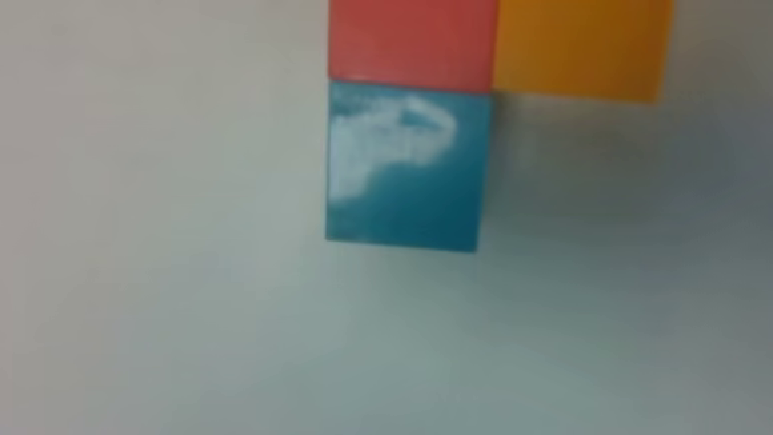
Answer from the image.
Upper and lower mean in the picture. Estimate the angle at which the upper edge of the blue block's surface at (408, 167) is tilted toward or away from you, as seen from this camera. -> Toward by 8°
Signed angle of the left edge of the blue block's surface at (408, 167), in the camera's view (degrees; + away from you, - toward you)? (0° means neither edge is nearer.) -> 4
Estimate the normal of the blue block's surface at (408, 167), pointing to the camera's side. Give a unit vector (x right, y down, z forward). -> [-0.10, 0.19, -0.98]
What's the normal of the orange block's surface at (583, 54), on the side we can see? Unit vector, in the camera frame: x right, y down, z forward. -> [-0.12, 0.20, -0.97]
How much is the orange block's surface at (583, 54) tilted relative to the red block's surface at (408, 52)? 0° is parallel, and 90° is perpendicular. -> 5°
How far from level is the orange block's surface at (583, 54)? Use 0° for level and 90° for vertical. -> 0°
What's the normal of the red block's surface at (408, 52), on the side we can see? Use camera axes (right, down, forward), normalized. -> [-0.06, 0.14, -0.99]
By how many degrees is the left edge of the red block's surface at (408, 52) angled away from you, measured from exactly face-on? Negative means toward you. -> 2
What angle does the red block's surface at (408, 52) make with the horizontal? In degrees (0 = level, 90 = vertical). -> 5°
